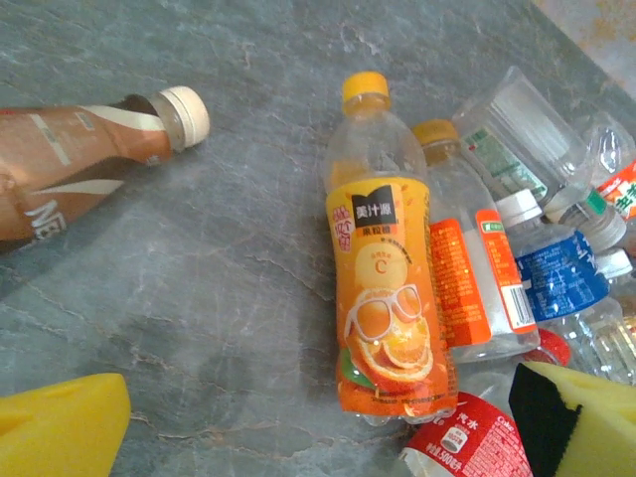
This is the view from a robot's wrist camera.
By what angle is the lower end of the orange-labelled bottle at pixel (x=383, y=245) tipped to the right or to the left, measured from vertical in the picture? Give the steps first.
Ends: lower (x=401, y=423); upper (x=364, y=72)
Result: Right by 6°

